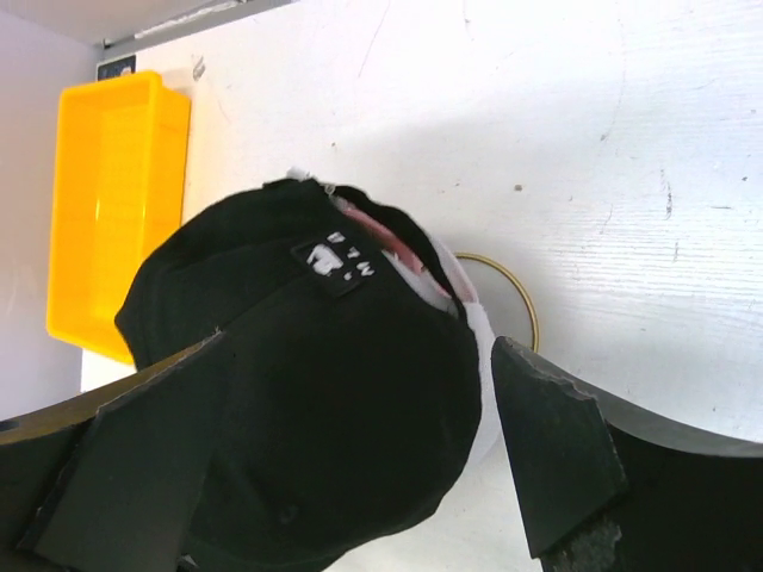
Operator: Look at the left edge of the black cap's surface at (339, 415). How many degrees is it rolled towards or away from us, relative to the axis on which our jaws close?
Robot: Towards by 10°.
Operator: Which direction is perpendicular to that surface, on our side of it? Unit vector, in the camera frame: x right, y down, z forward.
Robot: [0.17, -0.05, -0.98]
